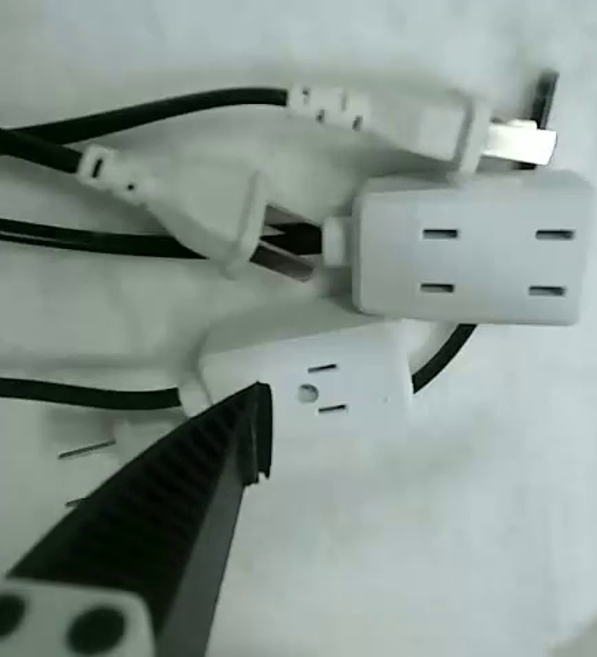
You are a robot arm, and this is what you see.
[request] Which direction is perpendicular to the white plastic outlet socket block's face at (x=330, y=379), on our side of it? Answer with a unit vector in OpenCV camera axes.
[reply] x=-0.01, y=0.47, z=-0.88
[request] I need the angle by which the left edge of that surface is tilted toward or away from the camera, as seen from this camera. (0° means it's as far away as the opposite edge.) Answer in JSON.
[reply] {"direction": "toward", "degrees": 3}
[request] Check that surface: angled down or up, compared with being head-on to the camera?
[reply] down
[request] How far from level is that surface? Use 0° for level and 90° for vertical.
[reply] 3°
